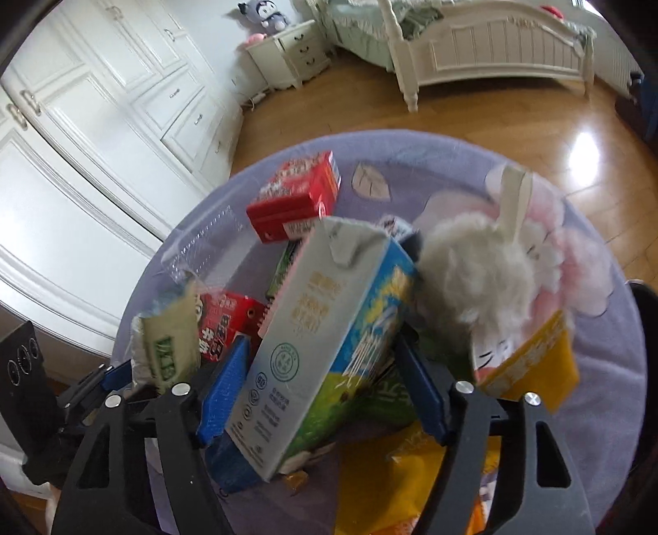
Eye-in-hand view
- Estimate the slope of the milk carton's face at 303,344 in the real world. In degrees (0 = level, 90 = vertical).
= 13 deg
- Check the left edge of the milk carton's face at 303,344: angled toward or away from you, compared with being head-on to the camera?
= away
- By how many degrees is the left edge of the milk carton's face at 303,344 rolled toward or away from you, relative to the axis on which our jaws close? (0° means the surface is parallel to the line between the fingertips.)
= away by 34 deg
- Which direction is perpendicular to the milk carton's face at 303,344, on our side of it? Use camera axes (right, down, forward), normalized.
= (-0.53, -0.32, -0.78)
